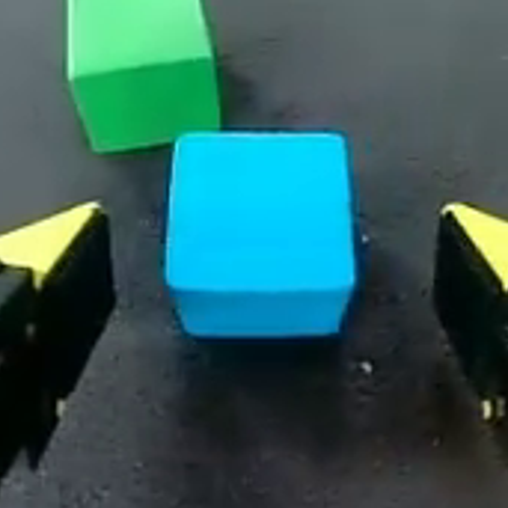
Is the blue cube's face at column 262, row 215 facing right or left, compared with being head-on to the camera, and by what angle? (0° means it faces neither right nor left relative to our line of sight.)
Left by 2°
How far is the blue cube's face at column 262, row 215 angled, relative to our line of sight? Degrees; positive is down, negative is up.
-23
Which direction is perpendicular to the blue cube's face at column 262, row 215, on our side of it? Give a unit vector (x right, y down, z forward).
(-0.04, -0.33, -0.94)
